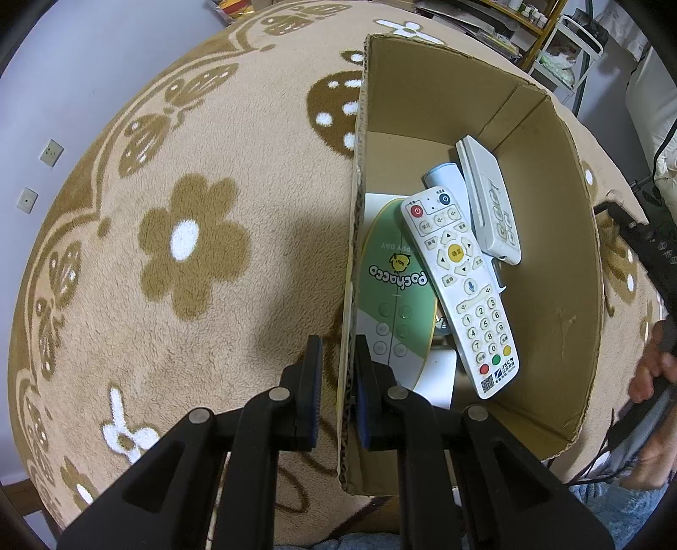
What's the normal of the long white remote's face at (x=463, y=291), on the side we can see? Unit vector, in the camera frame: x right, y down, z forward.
[0.08, -0.08, -0.99]
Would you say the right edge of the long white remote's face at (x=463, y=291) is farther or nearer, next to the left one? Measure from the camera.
Farther
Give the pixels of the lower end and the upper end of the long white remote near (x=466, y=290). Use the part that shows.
(x=498, y=394) and (x=421, y=191)
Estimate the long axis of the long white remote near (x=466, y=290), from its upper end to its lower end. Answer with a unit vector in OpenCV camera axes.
[0.41, 0.91, -0.04]
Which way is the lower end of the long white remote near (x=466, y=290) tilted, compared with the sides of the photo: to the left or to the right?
To the right
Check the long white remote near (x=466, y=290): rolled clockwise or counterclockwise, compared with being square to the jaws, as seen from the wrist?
Counterclockwise
